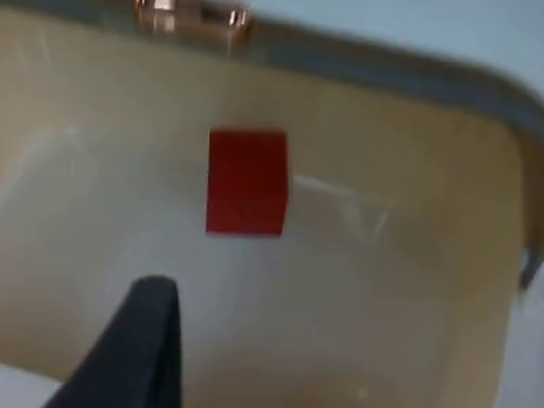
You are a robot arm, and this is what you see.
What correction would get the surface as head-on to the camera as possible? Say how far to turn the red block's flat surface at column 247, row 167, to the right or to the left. turn it 1° left
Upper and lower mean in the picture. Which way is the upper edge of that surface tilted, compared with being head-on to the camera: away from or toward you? away
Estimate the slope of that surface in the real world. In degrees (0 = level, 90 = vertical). 6°
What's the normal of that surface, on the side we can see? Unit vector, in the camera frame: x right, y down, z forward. (0.03, -0.48, -0.88)
